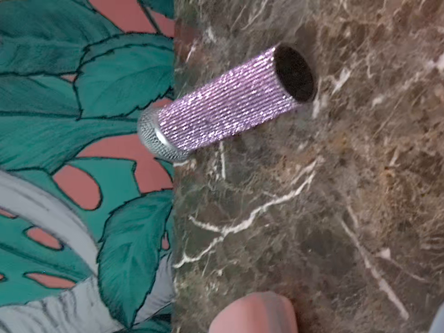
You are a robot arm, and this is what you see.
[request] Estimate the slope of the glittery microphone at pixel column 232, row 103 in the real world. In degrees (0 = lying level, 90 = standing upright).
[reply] 2 degrees.
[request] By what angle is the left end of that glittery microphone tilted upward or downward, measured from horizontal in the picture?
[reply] Downward by 27 degrees.
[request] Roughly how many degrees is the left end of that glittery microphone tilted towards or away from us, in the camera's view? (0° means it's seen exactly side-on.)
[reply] Away from us by 58 degrees.
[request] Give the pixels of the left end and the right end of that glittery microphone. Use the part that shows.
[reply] column 146, row 146 and column 308, row 64
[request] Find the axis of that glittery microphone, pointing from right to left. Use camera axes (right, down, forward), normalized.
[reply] [-0.47, 0.20, 0.86]
